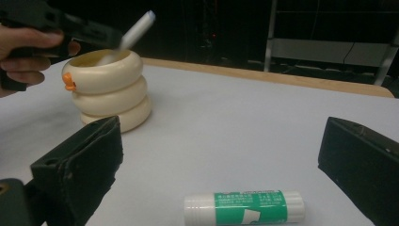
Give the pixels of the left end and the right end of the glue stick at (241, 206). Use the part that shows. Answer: (184, 206) and (304, 206)
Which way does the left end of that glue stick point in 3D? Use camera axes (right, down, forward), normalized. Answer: x=-1.00, y=0.02, z=0.06
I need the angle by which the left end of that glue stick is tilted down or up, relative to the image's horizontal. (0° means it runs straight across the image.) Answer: 0 degrees
